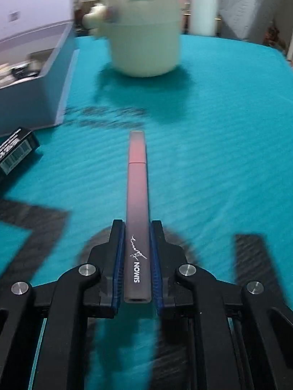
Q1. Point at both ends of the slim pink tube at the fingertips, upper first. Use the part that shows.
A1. (137, 130) and (136, 303)

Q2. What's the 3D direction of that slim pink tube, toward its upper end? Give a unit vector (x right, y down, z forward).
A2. (-0.02, -0.74, 0.67)

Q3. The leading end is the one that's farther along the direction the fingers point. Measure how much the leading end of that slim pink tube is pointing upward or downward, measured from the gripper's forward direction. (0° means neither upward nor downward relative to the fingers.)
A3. 26° upward

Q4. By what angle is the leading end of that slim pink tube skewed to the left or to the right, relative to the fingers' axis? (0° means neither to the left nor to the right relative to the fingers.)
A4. 0°

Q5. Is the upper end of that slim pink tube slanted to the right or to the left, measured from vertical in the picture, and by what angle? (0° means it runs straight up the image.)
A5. 0°

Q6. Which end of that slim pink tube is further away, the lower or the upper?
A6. The upper end

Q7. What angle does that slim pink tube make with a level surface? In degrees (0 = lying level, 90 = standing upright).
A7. 11°

